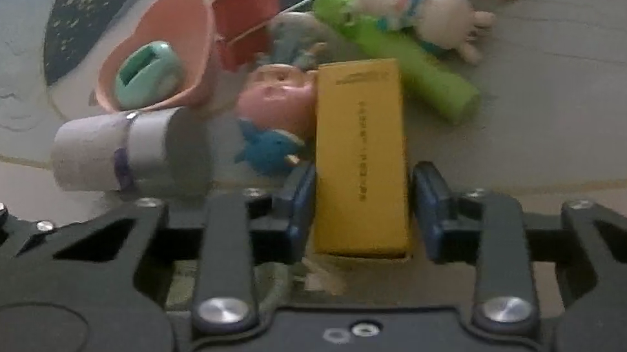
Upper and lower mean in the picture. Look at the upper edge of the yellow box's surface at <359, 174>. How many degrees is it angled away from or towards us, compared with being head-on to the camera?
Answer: 21 deg away from us
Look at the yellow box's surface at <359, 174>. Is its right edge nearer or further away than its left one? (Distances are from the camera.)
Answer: nearer
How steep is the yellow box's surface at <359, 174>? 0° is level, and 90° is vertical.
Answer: 4 deg
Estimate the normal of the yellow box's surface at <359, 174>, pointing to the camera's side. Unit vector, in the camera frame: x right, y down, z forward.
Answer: [-0.27, -0.35, -0.90]
